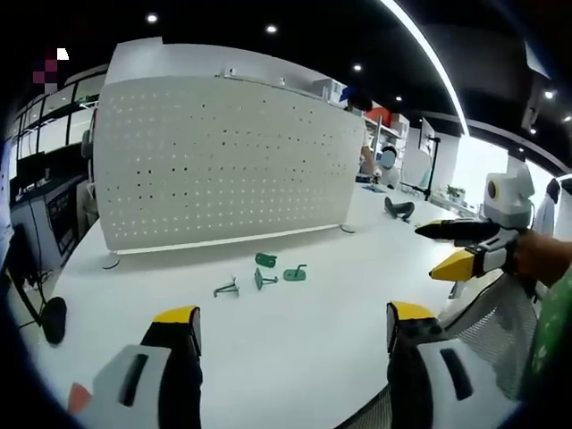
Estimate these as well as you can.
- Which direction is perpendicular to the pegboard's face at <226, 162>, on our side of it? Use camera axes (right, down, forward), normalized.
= (0.49, 0.36, -0.79)
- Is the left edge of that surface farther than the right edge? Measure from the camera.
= no
